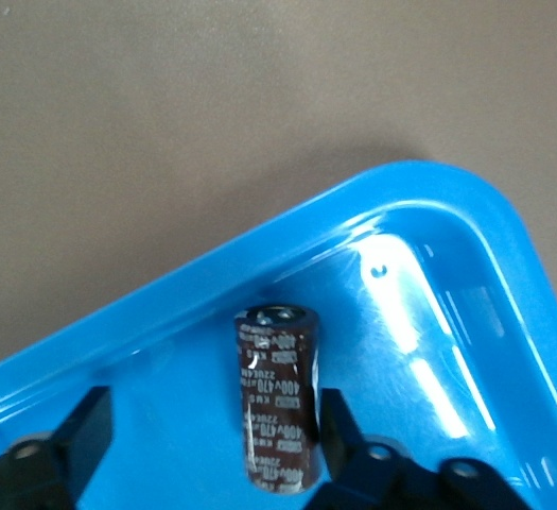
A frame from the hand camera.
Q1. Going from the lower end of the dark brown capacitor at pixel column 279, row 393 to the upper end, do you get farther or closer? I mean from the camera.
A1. Closer

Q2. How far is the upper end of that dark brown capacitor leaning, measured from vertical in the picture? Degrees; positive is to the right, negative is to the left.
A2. -2

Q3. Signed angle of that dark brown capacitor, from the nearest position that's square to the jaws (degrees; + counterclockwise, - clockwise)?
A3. 2

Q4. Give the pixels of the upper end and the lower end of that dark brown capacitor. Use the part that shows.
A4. column 275, row 305 and column 283, row 493

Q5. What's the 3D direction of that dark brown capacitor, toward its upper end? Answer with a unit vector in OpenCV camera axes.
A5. (-0.04, -0.99, -0.15)

